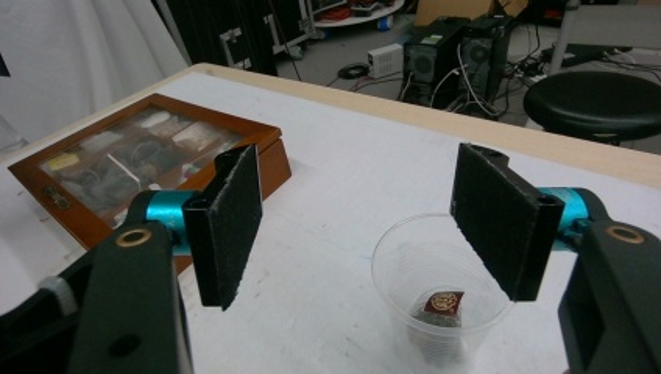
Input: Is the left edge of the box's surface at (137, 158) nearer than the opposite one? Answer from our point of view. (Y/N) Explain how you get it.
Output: Normal (right, down, forward): [-0.14, -0.73, -0.67]
Result: N
